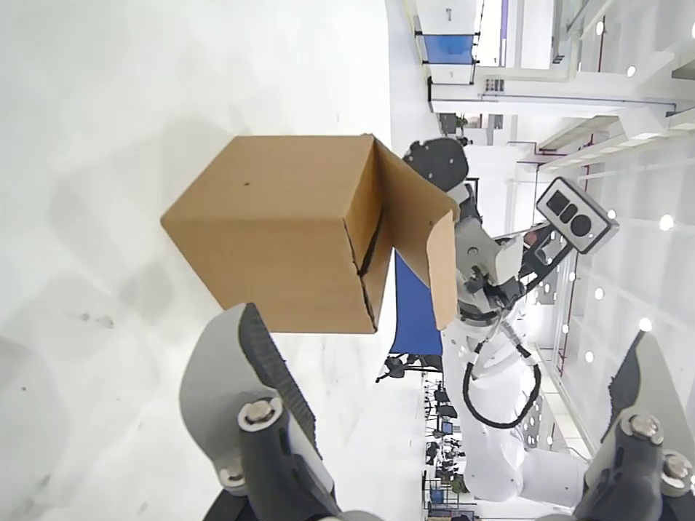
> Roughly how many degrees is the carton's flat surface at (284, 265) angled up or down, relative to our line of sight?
45 deg down
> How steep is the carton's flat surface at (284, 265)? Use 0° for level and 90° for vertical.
88 deg
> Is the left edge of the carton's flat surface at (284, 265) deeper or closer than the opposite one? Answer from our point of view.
deeper
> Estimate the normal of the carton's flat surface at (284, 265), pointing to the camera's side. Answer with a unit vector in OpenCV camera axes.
(-0.19, 0.66, -0.72)
